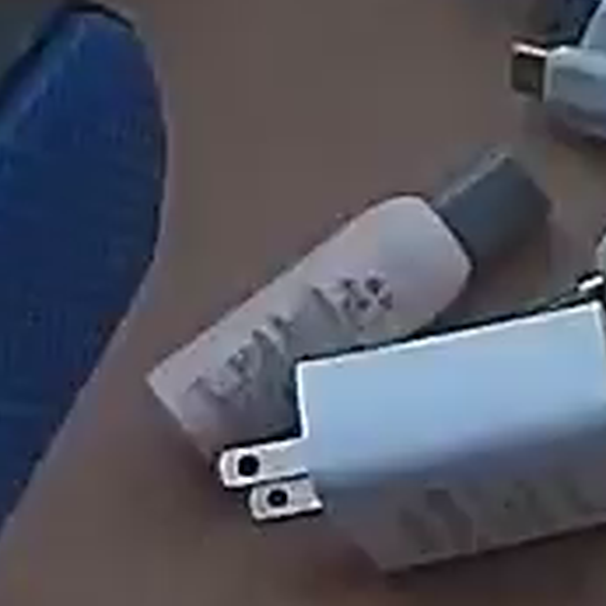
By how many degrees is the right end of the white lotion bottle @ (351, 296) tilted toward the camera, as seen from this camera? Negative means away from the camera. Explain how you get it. Ends: right (538, 175); left (163, 413)
Axis, left to right (right, down, forward): [0.84, -0.55, 0.07]
Result: -5
